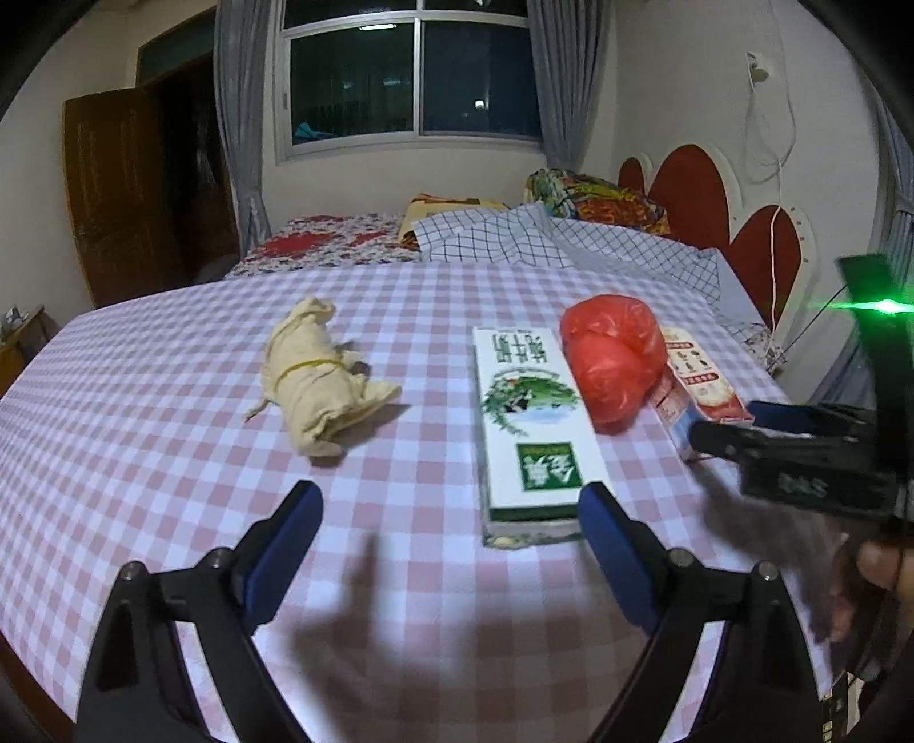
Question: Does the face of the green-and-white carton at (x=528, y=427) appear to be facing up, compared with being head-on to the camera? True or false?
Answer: True.

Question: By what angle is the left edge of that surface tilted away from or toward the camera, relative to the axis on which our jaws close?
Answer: Away from the camera by 1°.

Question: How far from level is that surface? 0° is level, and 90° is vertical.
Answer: 1°.

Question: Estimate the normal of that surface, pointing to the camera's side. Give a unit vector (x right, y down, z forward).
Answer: [0.02, -0.78, -0.62]

